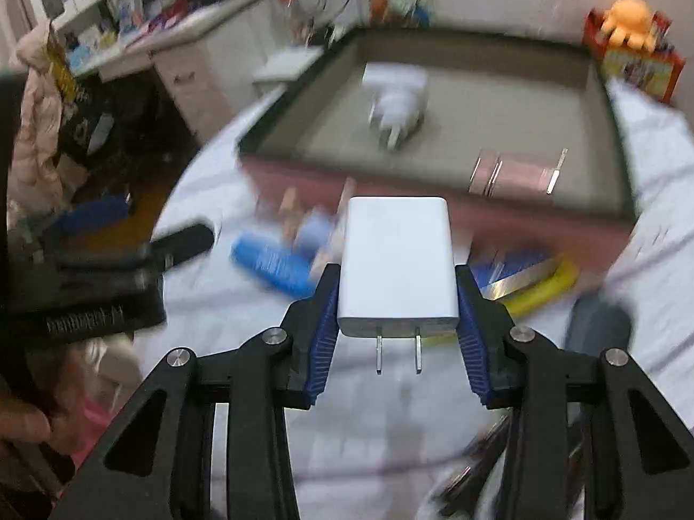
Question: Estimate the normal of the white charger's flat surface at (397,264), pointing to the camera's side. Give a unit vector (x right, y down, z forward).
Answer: (-0.16, -0.48, -0.86)

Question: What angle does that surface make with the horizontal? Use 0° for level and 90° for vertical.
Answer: 4°

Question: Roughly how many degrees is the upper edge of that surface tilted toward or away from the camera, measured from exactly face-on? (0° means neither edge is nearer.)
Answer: 28° away from the camera

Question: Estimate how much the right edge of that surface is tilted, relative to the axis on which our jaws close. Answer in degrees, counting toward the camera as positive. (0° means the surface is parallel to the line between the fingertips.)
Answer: 3

